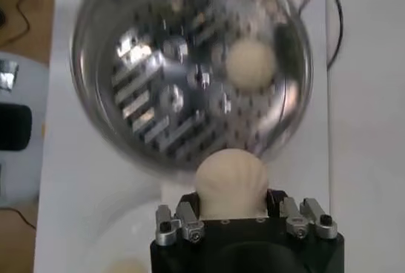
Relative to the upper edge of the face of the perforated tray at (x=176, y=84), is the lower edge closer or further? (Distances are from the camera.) closer
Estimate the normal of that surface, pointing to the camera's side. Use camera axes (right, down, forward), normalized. (0.10, -0.10, -0.99)
